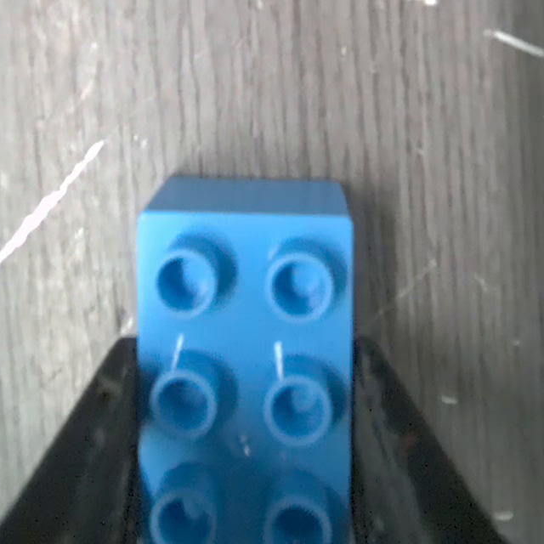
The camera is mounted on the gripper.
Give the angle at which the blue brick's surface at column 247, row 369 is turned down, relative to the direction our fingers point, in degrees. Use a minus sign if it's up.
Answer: -27
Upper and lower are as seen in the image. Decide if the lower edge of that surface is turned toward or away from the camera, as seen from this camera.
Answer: Away.
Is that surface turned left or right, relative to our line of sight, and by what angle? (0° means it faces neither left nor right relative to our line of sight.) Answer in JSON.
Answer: {"direction": "left", "degrees": 4}
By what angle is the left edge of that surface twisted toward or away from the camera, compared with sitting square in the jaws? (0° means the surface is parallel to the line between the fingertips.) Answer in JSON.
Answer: {"direction": "away", "degrees": 3}
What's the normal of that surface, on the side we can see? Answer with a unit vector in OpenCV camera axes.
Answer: x=-0.03, y=0.35, z=-0.94
